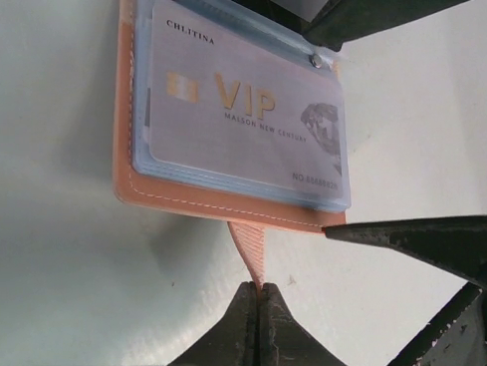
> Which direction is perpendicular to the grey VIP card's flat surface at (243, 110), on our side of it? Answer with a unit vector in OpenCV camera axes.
[0.57, -0.25, -0.78]
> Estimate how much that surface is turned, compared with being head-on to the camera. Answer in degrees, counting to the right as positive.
38
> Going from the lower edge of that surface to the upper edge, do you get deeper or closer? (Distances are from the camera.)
Deeper
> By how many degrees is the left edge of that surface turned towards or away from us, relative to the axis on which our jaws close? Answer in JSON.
{"direction": "towards", "degrees": 38}
